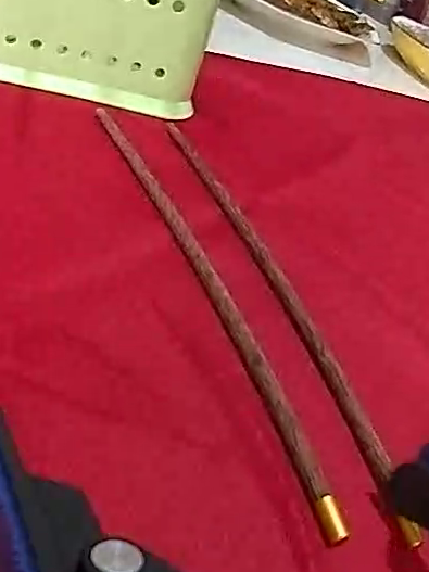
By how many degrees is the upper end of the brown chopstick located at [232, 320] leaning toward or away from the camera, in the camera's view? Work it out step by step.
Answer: Ends: upper [99, 108]; lower [339, 543]
Axis, lower to upper (right, down, forward): (-0.42, -0.68, 0.60)
Result: Away by 39 degrees.
